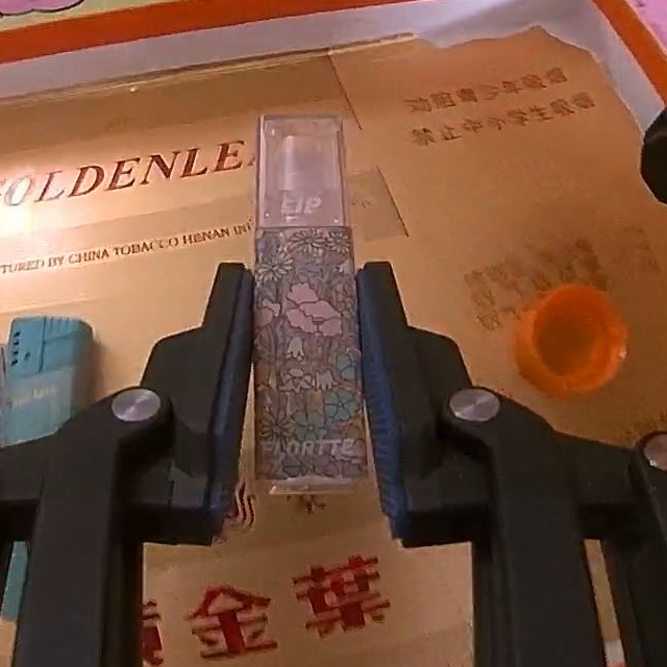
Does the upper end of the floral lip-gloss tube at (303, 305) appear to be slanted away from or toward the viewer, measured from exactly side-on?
away

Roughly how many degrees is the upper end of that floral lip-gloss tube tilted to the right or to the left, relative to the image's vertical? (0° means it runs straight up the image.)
left by 2 deg

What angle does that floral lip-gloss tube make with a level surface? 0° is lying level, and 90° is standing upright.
7 deg

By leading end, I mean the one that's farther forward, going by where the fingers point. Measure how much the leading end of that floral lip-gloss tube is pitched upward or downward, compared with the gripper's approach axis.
up by 41 deg

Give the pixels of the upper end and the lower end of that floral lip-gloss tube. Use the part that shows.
(297, 115) and (309, 493)

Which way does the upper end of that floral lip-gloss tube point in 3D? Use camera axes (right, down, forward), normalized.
(-0.05, -0.97, 0.24)

